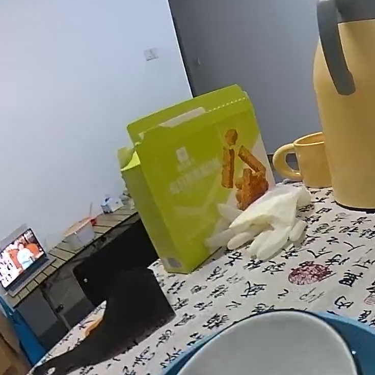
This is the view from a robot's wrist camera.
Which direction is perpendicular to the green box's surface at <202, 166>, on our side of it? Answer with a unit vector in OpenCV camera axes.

[0.62, -0.13, -0.78]

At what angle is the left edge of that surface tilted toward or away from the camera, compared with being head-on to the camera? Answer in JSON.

{"direction": "toward", "degrees": 41}

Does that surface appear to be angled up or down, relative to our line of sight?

up

